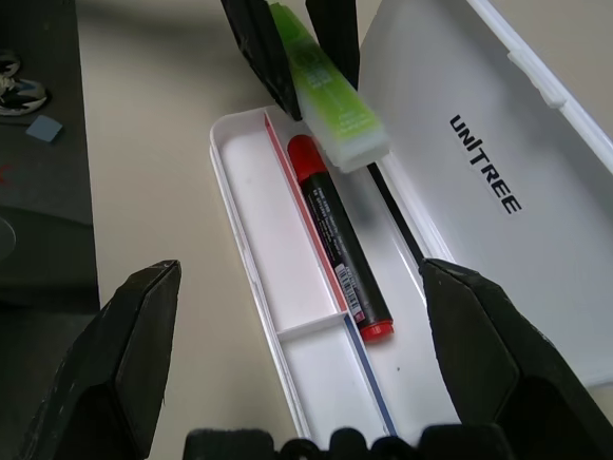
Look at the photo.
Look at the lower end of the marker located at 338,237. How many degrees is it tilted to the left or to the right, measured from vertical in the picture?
Right by 22°
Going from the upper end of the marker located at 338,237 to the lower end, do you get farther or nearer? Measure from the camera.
Nearer
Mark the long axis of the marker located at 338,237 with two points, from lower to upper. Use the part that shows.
380,340 and 296,136
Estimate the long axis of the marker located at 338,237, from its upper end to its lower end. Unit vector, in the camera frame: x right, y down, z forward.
[0.31, 0.83, -0.46]
